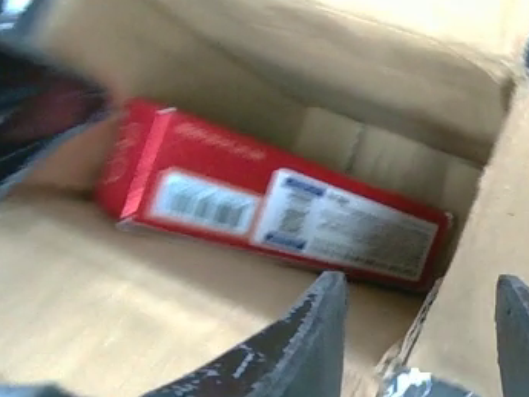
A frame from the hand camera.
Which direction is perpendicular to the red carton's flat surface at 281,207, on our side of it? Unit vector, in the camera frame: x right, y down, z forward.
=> (0.54, 0.18, -0.82)
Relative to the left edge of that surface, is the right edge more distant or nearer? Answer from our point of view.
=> More distant.
